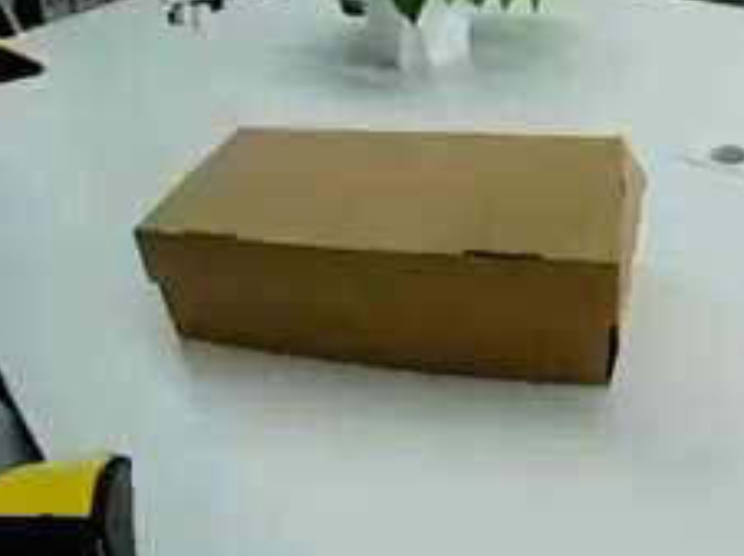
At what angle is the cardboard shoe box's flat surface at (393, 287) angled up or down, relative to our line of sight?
down by 41 degrees
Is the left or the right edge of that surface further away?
the left edge
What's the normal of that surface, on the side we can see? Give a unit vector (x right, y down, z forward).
[-0.31, 0.62, -0.73]
